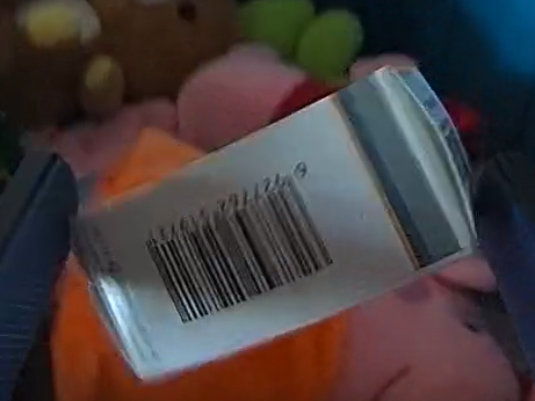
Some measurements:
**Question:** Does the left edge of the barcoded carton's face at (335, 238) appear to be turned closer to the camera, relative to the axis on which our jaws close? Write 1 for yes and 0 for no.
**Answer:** 0

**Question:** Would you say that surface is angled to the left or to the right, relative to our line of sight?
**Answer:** left

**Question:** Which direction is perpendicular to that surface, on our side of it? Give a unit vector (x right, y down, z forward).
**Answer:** [-0.31, -0.06, -0.95]

